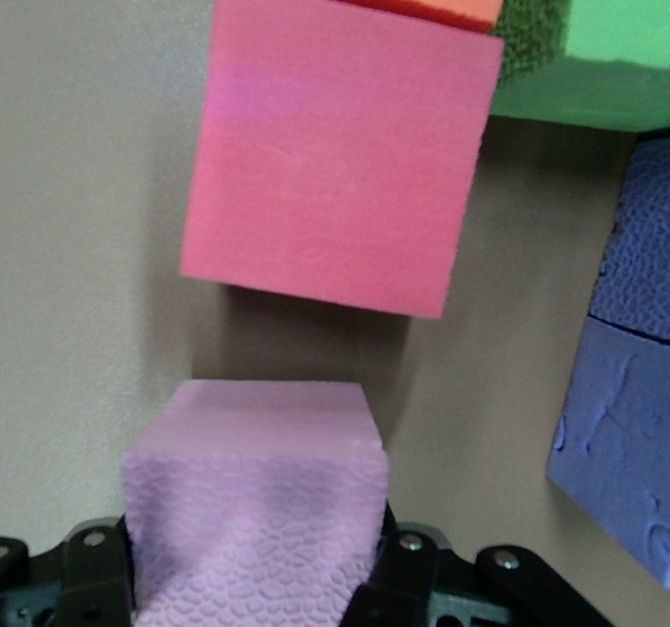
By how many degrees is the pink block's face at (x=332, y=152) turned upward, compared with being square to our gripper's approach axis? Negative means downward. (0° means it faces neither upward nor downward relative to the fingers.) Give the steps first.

Normal (right, down, forward): (0.11, 0.20, -0.97)
Fingers: (-0.07, -0.08, 0.99)
Result: -7

